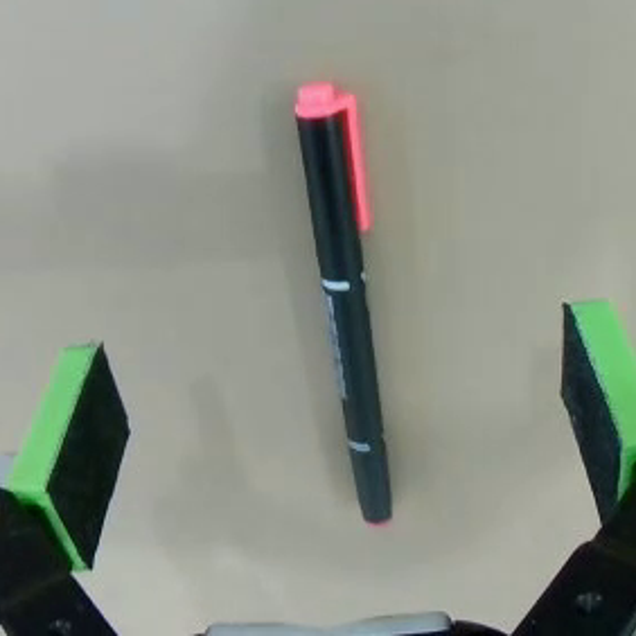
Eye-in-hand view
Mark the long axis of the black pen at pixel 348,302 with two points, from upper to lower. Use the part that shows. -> 322,82 and 375,523
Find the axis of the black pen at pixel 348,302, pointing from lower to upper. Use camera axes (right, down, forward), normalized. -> (-0.12, -0.84, -0.53)
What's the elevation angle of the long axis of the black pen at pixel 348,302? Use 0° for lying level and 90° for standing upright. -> 0 degrees
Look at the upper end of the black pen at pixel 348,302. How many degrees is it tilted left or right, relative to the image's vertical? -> 7 degrees left
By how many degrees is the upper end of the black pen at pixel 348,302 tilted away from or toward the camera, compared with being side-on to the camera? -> 34 degrees toward the camera
